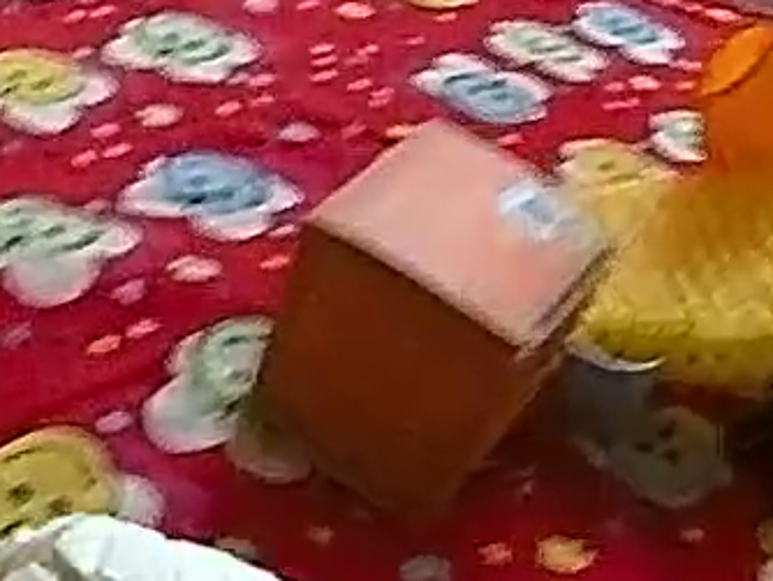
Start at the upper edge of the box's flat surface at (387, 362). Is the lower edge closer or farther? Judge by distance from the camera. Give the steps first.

Normal (right, down, forward): x=-0.48, y=0.47, z=-0.74
Result: farther

